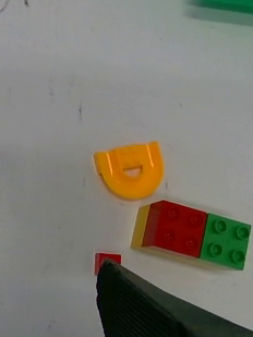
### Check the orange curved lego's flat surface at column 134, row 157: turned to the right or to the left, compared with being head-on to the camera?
Right.

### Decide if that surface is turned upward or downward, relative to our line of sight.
Up.

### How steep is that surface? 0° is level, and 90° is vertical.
0 deg.

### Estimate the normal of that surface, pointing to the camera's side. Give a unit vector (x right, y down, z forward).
(0.37, -0.22, -0.90)

